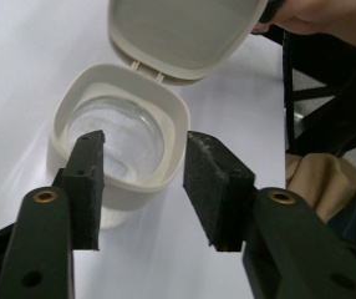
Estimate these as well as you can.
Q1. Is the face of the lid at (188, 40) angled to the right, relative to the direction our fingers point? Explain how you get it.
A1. Normal (right, down, forward): (-0.32, 0.74, -0.60)
Fingers: (-0.21, -0.30, 0.93)
Result: no

